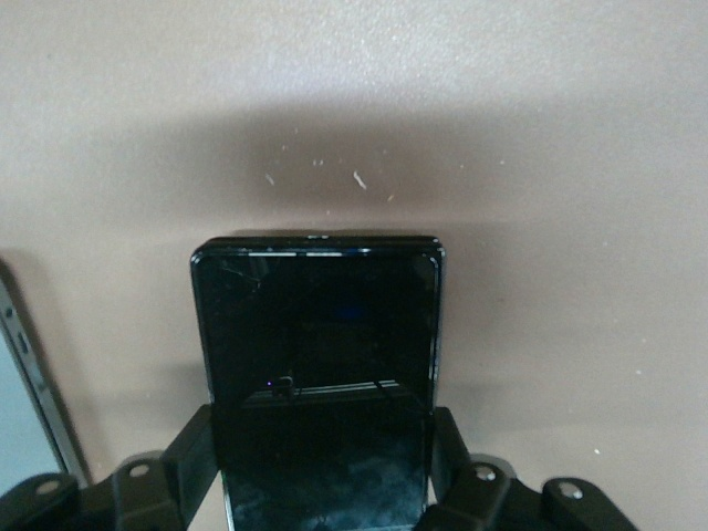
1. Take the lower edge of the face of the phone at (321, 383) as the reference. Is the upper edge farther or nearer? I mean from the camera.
Nearer
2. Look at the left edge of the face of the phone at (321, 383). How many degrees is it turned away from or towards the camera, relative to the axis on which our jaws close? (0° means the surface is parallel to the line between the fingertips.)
0 degrees
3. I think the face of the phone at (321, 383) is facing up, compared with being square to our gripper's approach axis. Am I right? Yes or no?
No
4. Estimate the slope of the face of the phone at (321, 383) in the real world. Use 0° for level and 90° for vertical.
5 degrees
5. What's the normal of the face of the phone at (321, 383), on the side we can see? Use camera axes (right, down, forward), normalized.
x=0.00, y=0.30, z=-0.95
